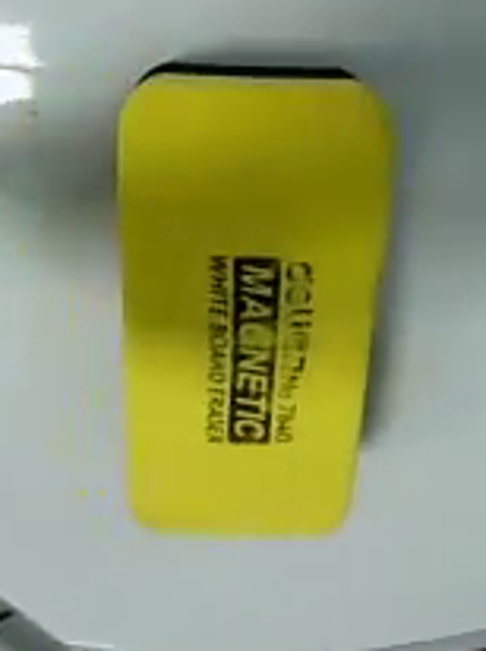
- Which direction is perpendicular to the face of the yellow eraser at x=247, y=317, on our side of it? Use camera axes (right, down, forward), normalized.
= x=0.03, y=0.48, z=-0.88
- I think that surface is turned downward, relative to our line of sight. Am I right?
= yes
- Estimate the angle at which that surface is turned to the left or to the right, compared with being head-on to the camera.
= 2 deg right
